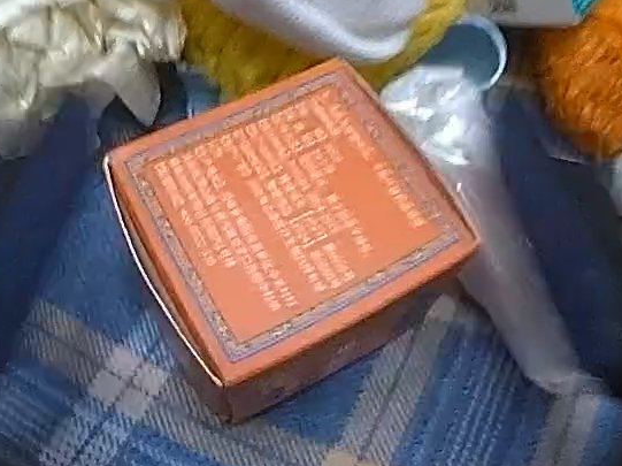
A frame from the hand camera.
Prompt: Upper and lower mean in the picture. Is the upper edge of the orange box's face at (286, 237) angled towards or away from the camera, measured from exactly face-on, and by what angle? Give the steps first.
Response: Normal (right, down, forward): x=0.05, y=-0.37, z=-0.93
Result: 21 degrees away

